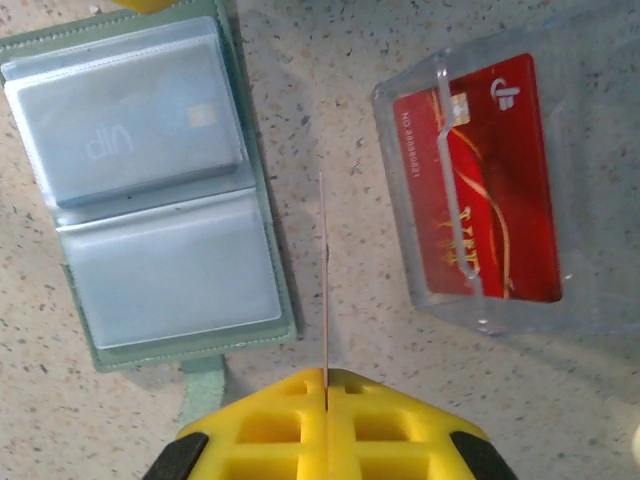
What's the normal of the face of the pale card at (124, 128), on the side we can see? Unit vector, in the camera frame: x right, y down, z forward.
x=-0.02, y=0.19, z=-0.98
